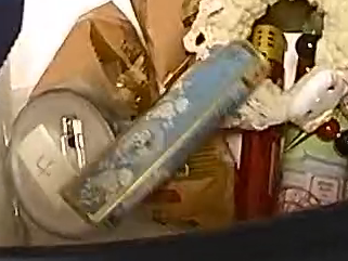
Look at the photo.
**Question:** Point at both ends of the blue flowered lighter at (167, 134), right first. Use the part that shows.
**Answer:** (256, 48) and (77, 215)

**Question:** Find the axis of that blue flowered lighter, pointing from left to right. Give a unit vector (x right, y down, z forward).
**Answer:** x=0.71, y=-0.71, z=0.07

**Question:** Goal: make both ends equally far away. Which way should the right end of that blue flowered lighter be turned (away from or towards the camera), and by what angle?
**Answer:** turn it 4 deg towards the camera

